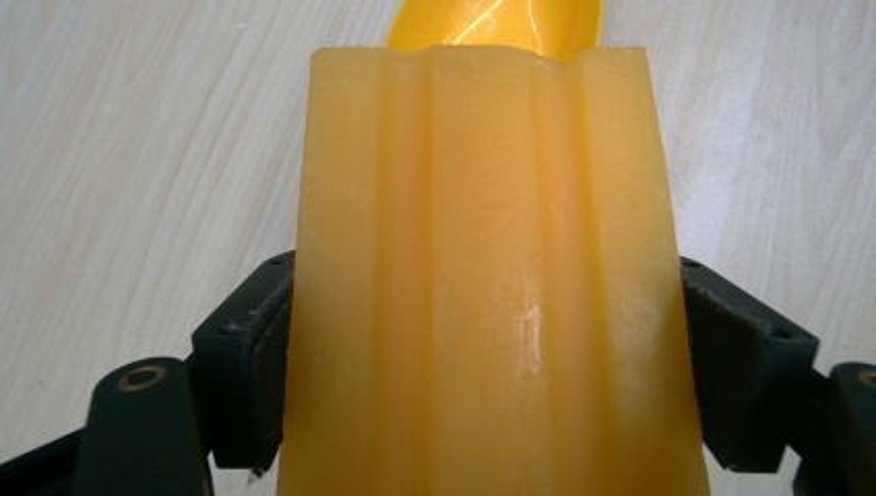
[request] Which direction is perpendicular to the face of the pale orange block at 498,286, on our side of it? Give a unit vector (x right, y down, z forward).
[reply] x=-0.01, y=-0.20, z=-0.98
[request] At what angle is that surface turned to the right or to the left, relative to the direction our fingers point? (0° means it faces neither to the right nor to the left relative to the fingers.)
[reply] 1° to the left
